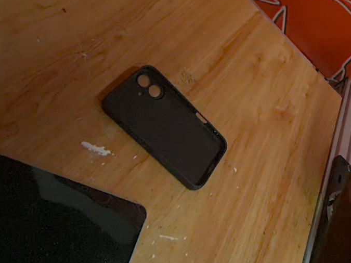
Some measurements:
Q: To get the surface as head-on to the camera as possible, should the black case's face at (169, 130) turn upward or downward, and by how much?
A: Turn it downward by 26 degrees
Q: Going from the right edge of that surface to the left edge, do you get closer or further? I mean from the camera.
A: Closer
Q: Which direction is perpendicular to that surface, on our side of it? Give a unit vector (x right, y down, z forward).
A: [0.51, -0.38, -0.77]
